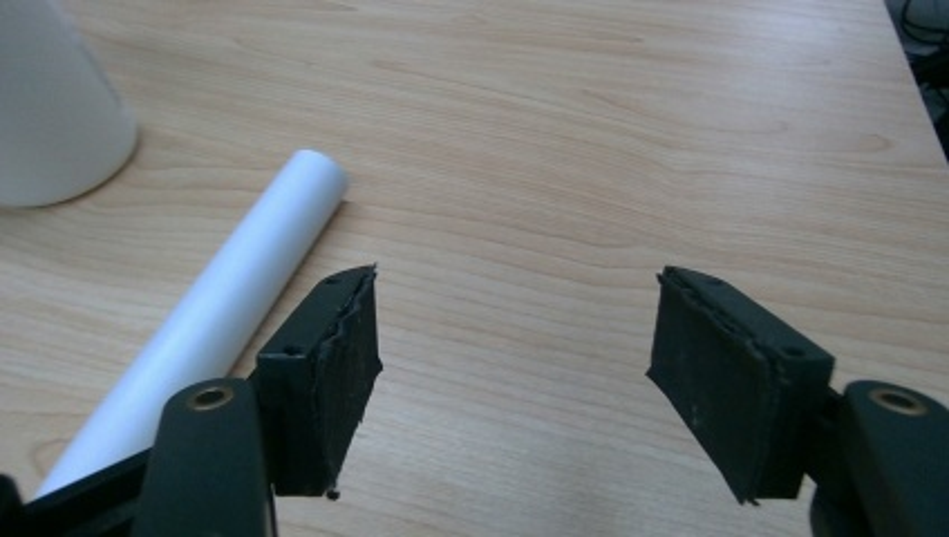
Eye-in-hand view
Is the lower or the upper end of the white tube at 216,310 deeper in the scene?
Upper
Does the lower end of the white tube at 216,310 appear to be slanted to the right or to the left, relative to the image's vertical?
Left
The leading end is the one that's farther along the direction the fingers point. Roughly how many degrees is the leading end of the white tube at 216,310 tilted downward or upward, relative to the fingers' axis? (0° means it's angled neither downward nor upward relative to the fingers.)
Up by 38°
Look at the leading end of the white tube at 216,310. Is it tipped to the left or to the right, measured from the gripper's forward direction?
Right
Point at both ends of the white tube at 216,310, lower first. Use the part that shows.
60,503 and 335,164
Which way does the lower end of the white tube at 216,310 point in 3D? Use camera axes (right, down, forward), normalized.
x=-0.38, y=0.77, z=-0.52
